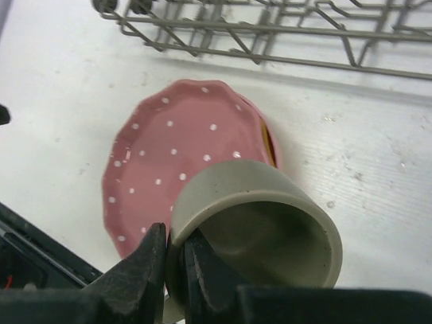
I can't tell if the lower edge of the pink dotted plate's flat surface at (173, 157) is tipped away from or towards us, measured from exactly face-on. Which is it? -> Towards us
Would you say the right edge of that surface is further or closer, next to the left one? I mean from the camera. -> Closer
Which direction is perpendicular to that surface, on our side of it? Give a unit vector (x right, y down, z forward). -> (-0.51, -0.23, -0.83)
